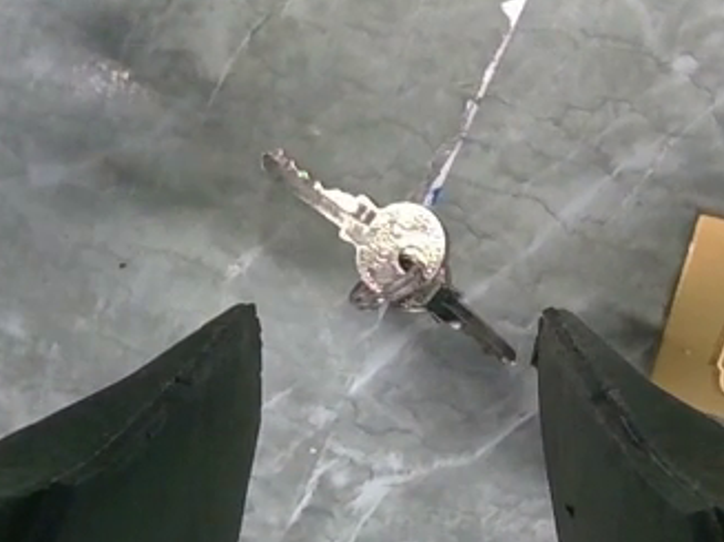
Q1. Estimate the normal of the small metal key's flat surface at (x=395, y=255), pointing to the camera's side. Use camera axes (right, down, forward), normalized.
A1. x=-0.31, y=0.24, z=-0.92

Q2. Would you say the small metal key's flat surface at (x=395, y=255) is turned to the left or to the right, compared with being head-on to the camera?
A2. left

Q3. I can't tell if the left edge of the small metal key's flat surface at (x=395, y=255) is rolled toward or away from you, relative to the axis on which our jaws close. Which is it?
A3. away

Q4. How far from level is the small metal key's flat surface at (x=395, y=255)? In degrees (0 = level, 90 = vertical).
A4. 0 deg

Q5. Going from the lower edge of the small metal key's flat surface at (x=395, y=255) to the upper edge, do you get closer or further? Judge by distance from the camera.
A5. closer

